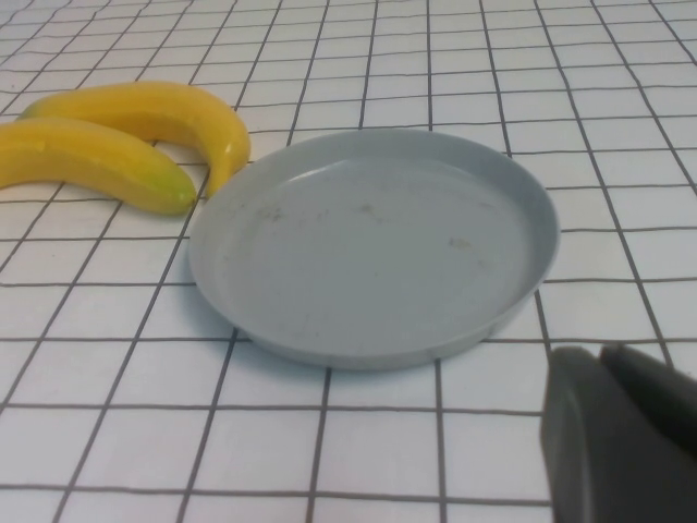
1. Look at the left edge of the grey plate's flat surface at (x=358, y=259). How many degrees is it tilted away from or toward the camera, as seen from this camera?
away from the camera by 8°
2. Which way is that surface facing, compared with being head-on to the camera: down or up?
up
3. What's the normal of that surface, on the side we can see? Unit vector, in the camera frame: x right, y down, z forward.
x=-0.10, y=-0.75, z=-0.66
